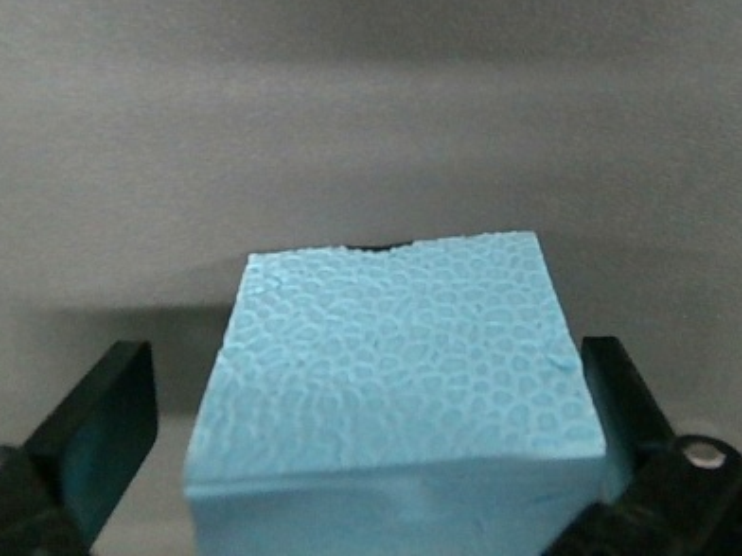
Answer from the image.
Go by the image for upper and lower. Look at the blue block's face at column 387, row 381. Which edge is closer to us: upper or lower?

lower

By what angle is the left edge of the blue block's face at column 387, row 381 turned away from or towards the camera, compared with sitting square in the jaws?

away by 2°

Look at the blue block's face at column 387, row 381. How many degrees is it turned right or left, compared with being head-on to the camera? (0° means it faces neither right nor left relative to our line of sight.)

left by 6°

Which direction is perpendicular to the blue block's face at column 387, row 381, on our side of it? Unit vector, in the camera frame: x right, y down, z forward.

[-0.08, -0.80, -0.59]

